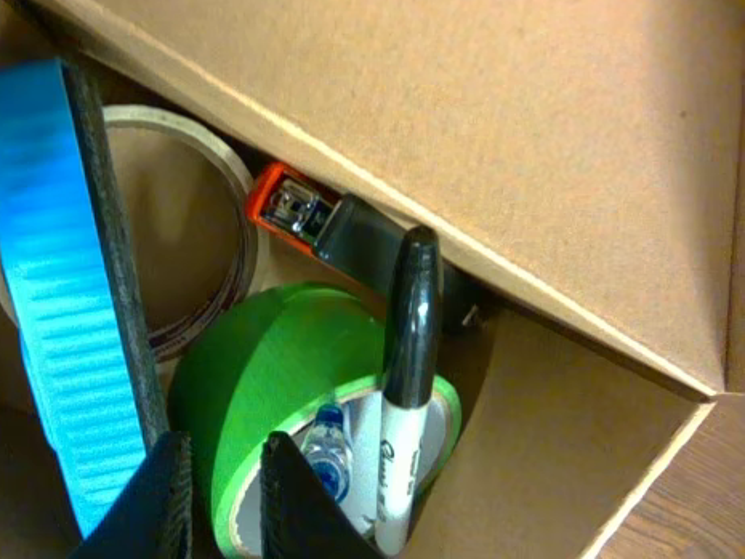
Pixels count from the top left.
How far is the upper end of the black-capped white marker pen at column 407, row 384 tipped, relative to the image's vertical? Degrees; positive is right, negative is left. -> 6
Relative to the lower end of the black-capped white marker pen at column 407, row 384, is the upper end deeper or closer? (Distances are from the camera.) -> Closer.
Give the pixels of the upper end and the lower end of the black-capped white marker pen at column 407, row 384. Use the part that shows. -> column 424, row 227 and column 388, row 555
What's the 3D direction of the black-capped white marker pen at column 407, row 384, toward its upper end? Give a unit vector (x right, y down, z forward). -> x=0.04, y=-0.84, z=-0.54
